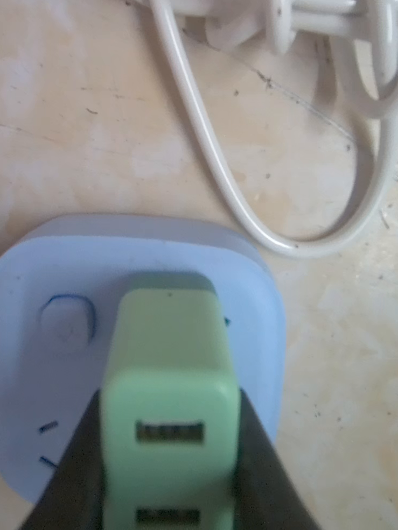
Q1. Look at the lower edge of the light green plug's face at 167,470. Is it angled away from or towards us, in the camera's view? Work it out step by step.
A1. Normal (right, down, forward): x=0.06, y=0.35, z=-0.93
Result: Away from us

